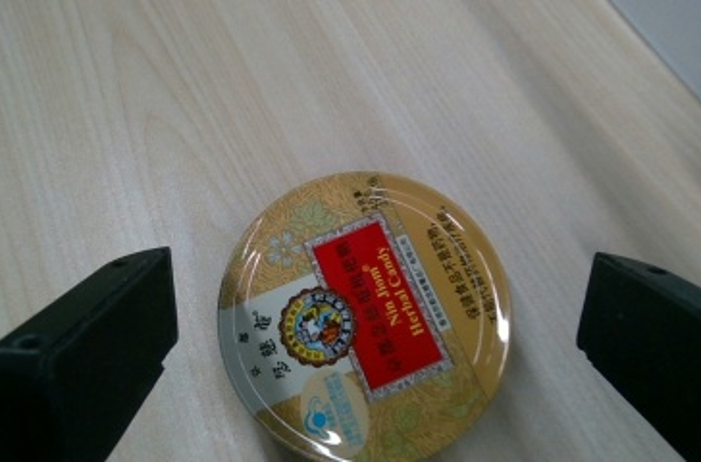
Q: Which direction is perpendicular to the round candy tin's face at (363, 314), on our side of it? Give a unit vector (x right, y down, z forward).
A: x=0.00, y=-0.28, z=-0.96
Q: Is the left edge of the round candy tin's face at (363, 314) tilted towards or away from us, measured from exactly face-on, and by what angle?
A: 2 deg towards
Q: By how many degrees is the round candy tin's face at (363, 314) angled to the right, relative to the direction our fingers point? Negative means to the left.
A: -3
